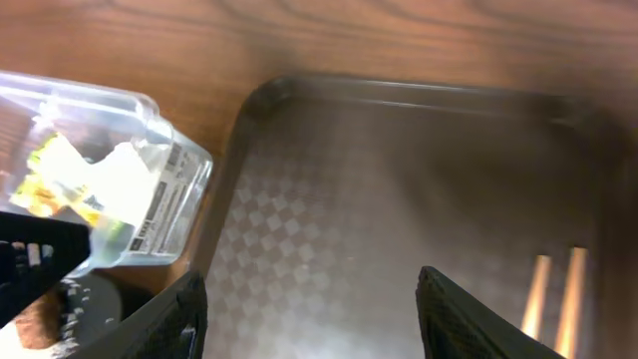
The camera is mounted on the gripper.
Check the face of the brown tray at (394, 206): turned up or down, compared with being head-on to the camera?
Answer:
up
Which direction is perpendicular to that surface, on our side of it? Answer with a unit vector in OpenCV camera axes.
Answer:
x=-0.28, y=-0.30, z=-0.91
